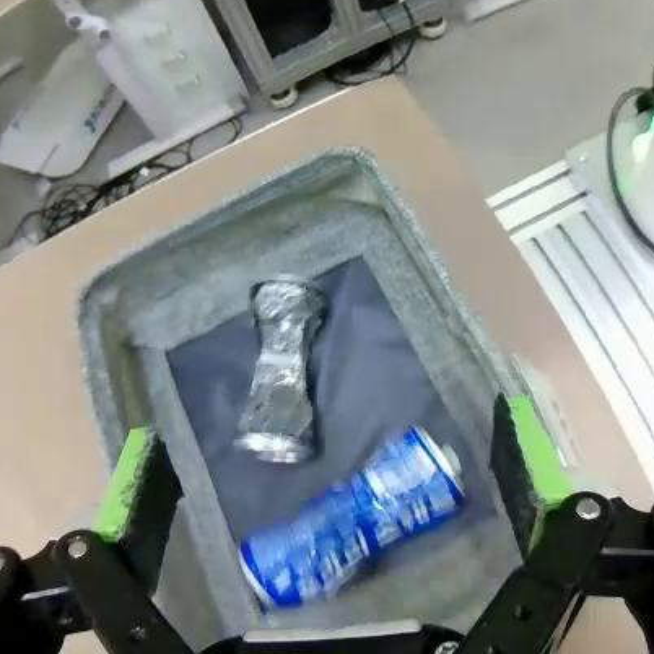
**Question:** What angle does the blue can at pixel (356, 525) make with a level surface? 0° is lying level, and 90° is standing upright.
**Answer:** 1 degree

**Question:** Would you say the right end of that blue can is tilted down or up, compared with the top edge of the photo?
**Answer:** up

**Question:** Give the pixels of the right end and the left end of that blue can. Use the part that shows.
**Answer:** (455, 456) and (253, 589)

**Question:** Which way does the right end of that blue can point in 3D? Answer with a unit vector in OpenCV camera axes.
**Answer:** [0.82, -0.57, 0.06]

